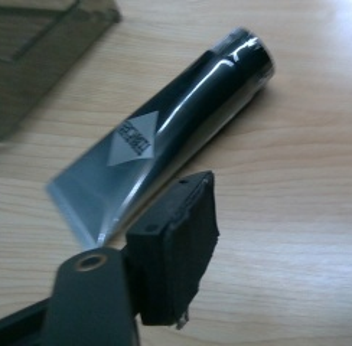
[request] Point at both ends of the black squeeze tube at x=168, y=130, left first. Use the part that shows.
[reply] x=60, y=230 and x=261, y=43
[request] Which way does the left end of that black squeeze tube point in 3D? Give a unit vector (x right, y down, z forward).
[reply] (-0.70, 0.72, 0.05)
